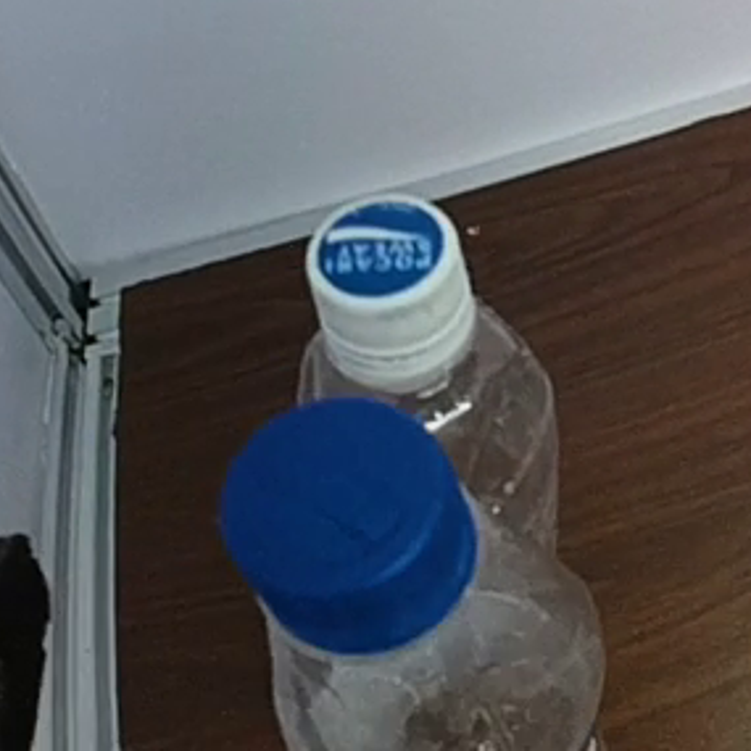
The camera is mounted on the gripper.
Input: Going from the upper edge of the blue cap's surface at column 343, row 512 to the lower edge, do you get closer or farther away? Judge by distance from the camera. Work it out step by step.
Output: Normal (right, down, forward): [-0.12, -0.48, -0.87]
Result: Closer.
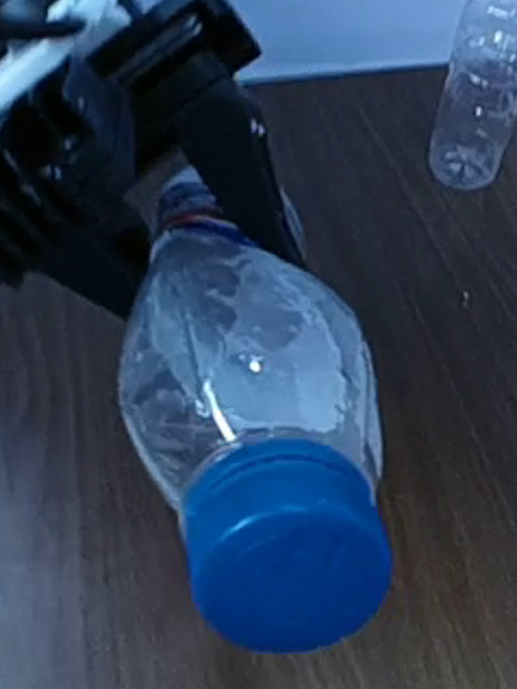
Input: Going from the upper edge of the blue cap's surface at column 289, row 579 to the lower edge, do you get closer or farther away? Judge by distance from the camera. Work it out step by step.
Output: Normal (right, down, forward): [0.08, 0.36, -0.93]
Result: Farther away.
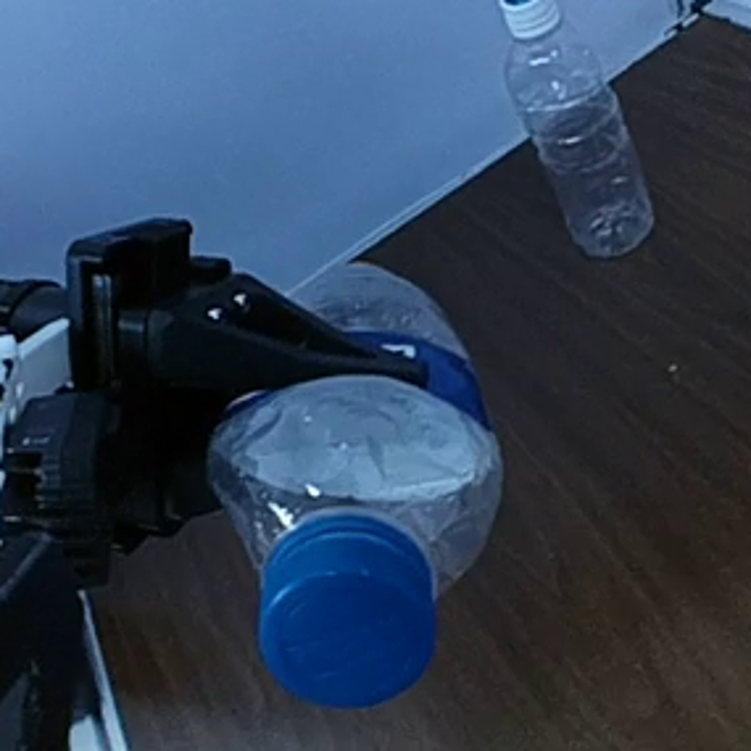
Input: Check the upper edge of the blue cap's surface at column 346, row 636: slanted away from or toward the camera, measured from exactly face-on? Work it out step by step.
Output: Normal (right, down, forward): [0.02, 0.21, -0.98]
Result: Toward.
